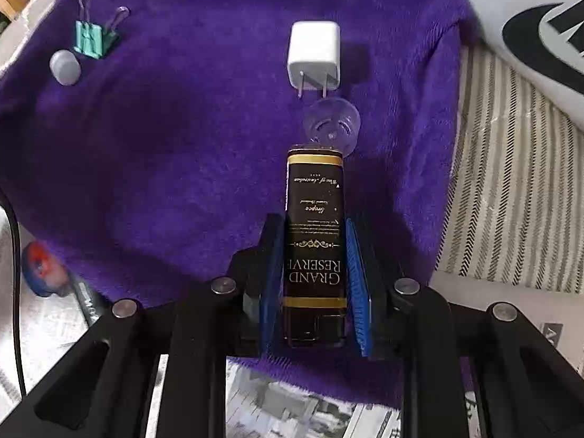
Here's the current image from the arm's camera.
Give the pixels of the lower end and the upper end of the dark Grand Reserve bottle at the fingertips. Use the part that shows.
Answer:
<318, 347> and <312, 144>
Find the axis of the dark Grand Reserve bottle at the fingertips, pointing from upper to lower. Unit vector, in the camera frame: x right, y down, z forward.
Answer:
(0.00, 0.98, -0.19)
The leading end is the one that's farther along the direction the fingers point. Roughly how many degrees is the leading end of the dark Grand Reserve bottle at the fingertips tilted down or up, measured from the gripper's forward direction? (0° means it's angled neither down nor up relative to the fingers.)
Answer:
Up by 50 degrees.
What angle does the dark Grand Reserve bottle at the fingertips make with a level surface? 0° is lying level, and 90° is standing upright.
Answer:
0 degrees.
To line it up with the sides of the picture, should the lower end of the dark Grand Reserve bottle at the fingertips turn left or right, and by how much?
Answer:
Turn it left by 2 degrees.
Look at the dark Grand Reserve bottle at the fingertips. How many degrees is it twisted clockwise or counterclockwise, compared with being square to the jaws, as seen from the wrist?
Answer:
Counterclockwise by 2 degrees.
